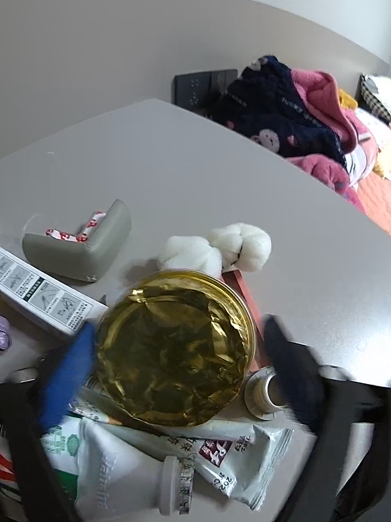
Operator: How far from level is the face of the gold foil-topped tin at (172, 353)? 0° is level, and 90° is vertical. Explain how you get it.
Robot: Normal (right, down, forward): [-0.07, -0.09, -0.99]
Up: [0.07, -0.58, -0.81]
Result: 32 degrees
